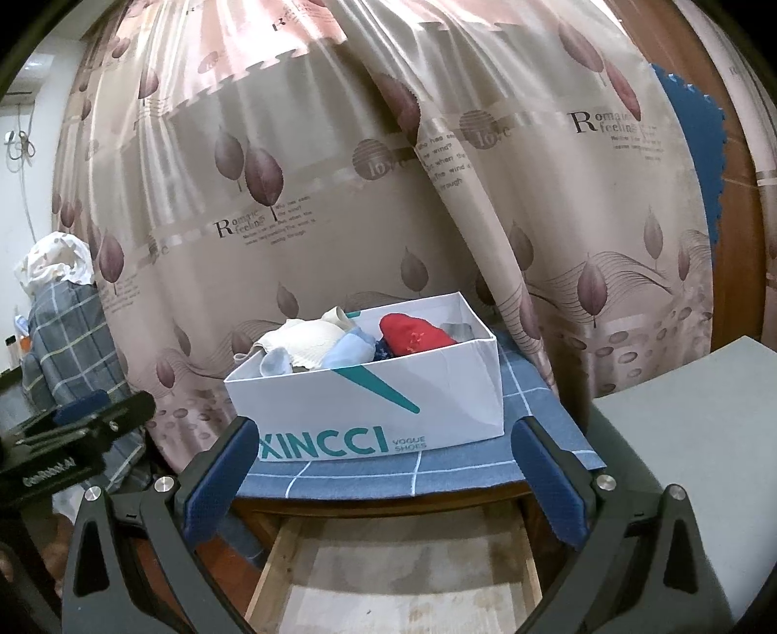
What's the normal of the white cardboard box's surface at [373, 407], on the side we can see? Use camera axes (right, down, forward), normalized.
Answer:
(-0.08, 0.29, -0.95)
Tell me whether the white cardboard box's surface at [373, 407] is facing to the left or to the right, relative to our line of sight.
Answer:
left
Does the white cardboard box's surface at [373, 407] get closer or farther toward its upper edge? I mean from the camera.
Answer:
closer
